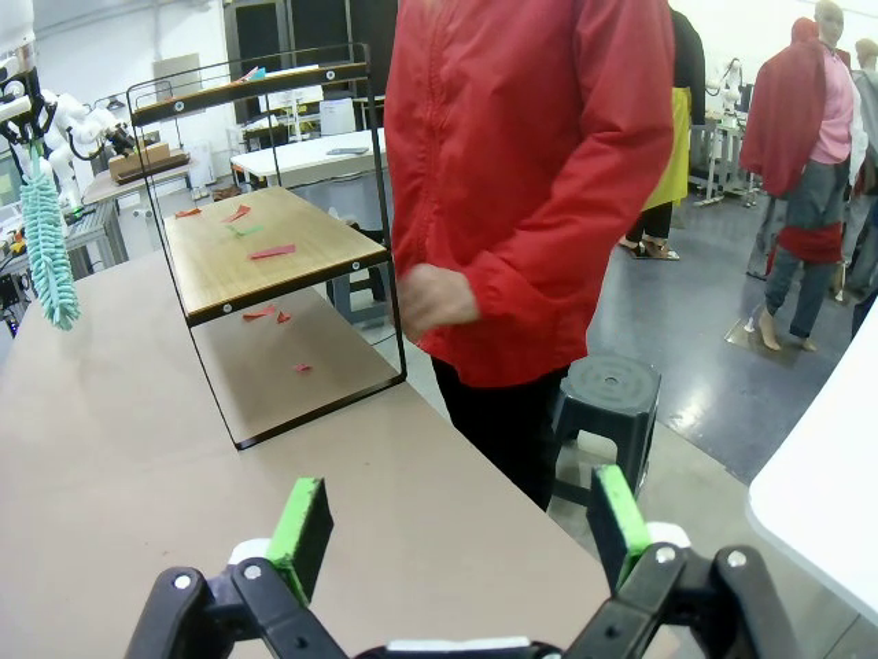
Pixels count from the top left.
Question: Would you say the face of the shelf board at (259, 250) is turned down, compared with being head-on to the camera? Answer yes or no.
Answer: No

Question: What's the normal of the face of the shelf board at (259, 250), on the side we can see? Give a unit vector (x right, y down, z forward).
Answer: [-0.06, -0.85, -0.52]

